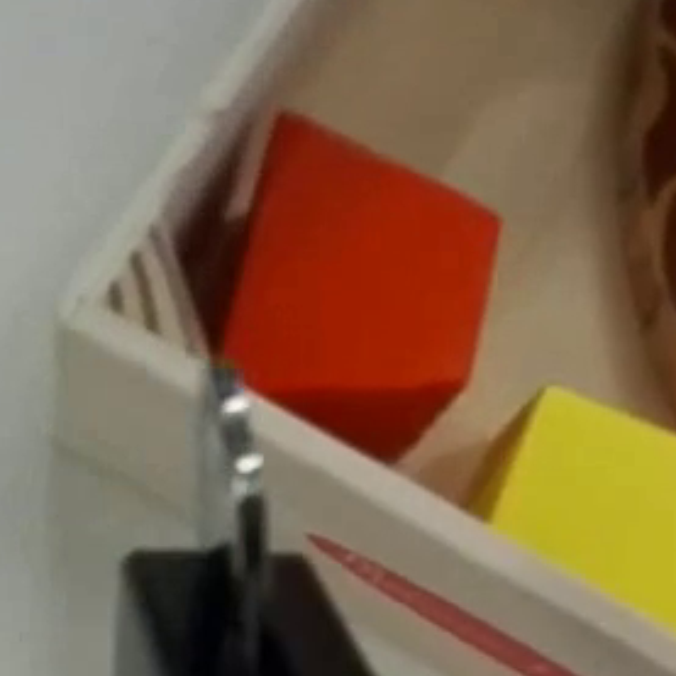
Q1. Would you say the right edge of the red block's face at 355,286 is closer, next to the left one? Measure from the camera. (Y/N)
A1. N

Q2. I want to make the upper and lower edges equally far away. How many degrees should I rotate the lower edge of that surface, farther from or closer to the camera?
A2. turn it 19 deg farther from the camera

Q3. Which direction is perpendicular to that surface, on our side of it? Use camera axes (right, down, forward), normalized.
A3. [0.15, -0.30, -0.94]

